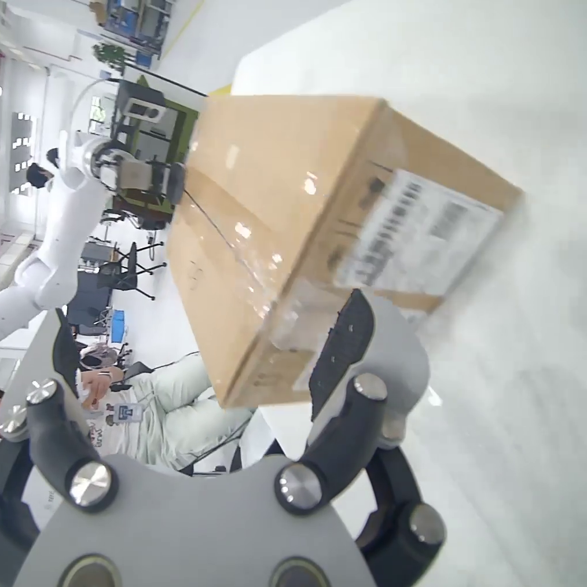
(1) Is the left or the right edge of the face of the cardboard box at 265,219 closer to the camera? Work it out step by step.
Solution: Normal (right, down, forward): [-0.76, -0.09, -0.65]
Result: the right edge
